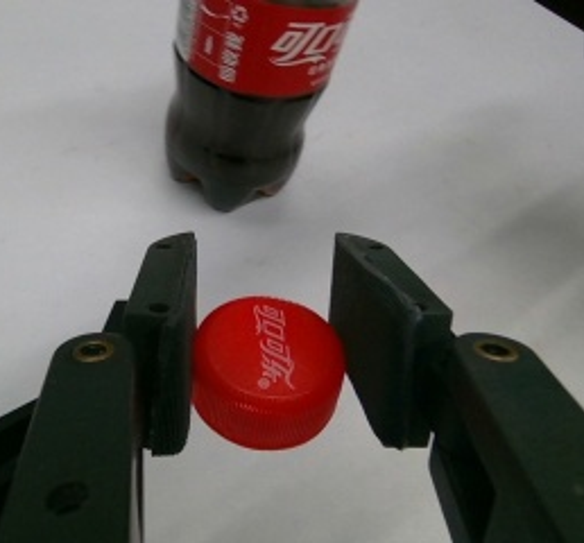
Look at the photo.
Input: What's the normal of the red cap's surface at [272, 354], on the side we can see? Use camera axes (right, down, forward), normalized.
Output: [0.19, -0.71, -0.68]
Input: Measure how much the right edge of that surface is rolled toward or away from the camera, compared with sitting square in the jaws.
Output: Away by 6°
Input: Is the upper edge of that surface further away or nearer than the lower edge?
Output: Further away
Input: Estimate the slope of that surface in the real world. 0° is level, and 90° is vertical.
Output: 12°
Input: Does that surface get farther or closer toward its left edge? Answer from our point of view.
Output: Closer
